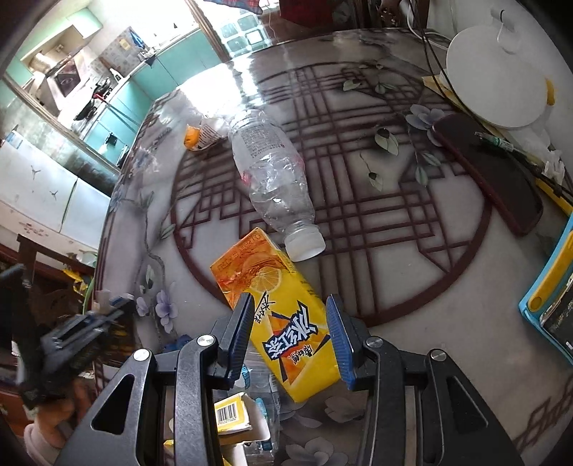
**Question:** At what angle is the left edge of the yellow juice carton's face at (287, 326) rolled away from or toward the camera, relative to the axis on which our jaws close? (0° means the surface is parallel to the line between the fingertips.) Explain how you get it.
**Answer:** Normal (right, down, forward): [-0.29, -0.38, -0.88]
Line between the fingertips: [1.00, 0.00, 0.00]
Result: away from the camera by 17°

